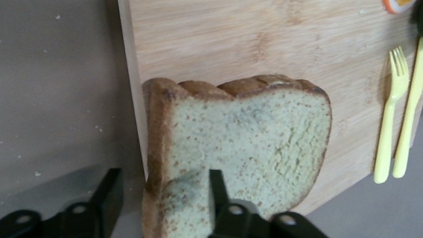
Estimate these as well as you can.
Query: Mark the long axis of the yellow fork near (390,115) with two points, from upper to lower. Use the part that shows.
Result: (404,46) and (377,183)
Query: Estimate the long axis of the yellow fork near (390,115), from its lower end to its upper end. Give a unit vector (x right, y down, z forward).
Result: (-0.11, -0.81, -0.58)
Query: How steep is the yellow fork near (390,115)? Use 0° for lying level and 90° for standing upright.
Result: 3 deg
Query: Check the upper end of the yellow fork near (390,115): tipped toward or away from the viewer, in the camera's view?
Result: toward the viewer
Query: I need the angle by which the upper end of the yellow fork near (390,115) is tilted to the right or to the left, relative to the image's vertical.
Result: 11 deg to the right
